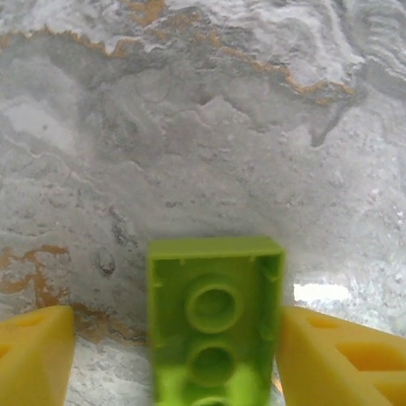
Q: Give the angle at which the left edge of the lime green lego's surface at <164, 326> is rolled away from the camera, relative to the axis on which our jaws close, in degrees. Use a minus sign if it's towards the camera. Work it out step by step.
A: Normal (right, down, forward): (0.15, 0.27, -0.95)
Line between the fingertips: (1.00, 0.00, 0.08)
Result: -4
